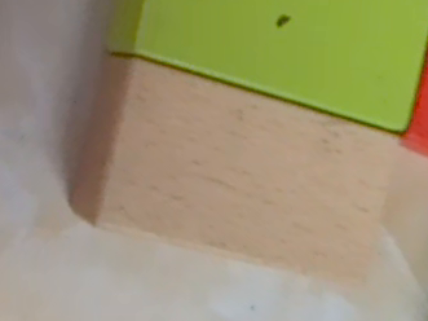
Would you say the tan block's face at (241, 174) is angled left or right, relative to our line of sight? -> Right.
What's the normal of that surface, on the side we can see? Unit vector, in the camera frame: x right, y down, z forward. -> x=0.45, y=0.12, z=-0.88
